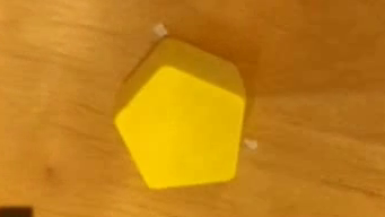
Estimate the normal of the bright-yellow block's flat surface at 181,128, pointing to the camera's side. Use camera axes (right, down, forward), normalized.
[-0.01, 0.32, -0.95]
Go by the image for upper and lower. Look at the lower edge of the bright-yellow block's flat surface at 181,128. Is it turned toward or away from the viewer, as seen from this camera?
away
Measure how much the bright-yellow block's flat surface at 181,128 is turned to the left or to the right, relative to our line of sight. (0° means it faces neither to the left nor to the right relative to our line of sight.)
left by 1°
